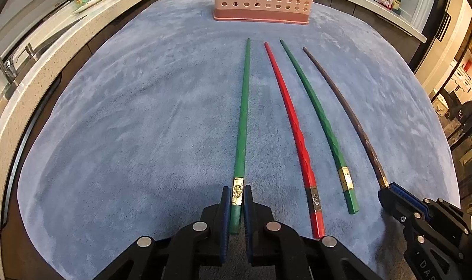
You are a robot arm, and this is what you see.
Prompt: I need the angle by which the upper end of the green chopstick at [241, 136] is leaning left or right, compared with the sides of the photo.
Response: right by 4 degrees

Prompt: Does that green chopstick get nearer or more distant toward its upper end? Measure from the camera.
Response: more distant

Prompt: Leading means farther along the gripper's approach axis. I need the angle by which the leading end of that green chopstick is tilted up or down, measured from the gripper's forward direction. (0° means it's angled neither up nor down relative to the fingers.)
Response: up by 45 degrees

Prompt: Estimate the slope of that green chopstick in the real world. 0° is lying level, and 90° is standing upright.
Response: 1 degree

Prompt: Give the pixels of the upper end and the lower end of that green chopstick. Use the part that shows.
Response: [248, 38] and [233, 234]

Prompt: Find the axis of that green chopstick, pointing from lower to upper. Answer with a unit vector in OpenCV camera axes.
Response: [0.08, -0.85, 0.52]

